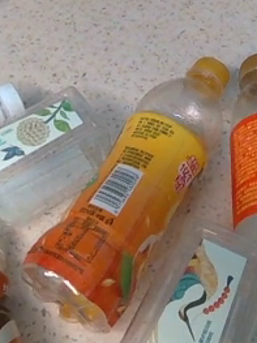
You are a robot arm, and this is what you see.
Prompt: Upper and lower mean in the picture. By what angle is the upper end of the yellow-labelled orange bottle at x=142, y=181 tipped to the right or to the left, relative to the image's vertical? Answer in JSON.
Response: {"direction": "right", "degrees": 31}

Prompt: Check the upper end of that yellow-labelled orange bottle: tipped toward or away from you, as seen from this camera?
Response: away

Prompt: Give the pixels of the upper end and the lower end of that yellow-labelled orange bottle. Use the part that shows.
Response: x=216, y=58 and x=61, y=317

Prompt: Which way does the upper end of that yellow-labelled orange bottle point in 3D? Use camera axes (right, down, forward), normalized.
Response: x=0.48, y=-0.74, z=0.47

